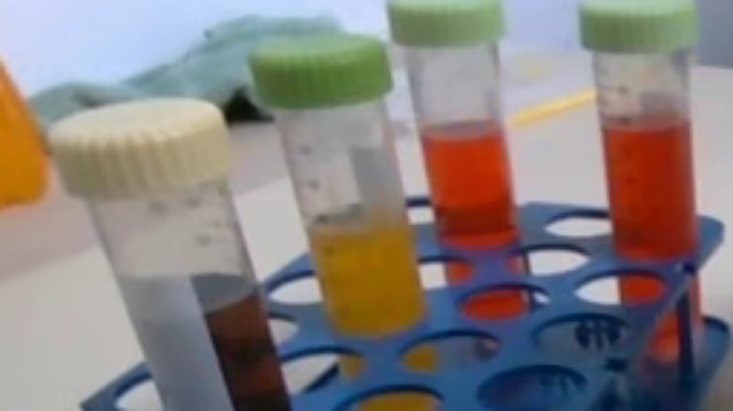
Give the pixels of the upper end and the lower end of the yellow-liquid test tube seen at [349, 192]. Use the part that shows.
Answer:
[309, 35] and [386, 336]
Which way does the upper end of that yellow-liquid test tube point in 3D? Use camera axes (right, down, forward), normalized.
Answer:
[-0.19, -0.92, -0.34]
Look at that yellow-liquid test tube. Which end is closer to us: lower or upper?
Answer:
Upper.
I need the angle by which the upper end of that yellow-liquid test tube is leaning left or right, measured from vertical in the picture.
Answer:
Left by 14°.
